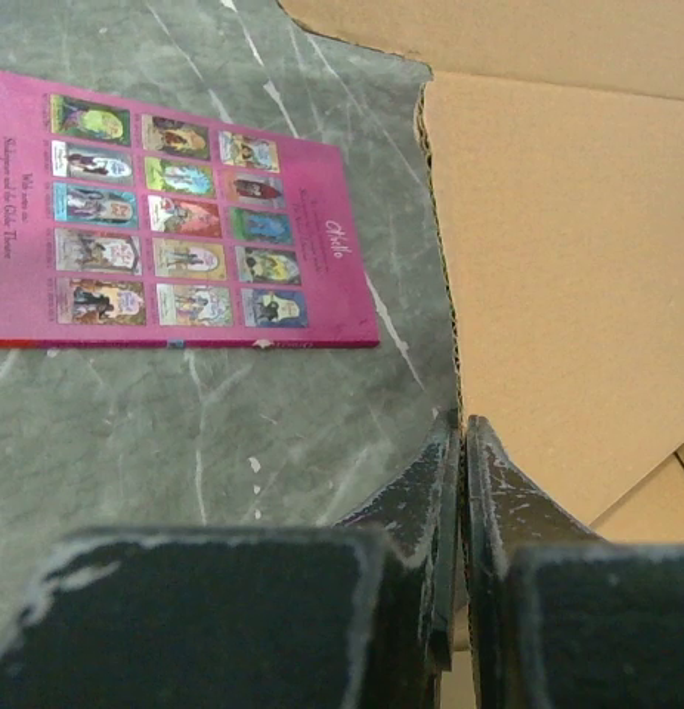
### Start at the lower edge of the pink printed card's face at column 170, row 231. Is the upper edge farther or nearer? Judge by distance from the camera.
farther

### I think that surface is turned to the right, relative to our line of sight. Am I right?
yes

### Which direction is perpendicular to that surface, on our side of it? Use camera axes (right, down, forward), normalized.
[0.39, -0.41, -0.82]

